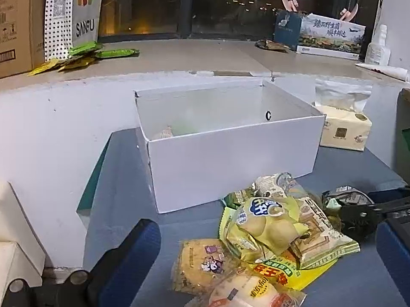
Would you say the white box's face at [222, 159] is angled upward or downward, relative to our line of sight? downward
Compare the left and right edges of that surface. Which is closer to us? the left edge
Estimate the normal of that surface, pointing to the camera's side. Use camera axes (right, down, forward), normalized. x=0.34, y=0.51, z=-0.79
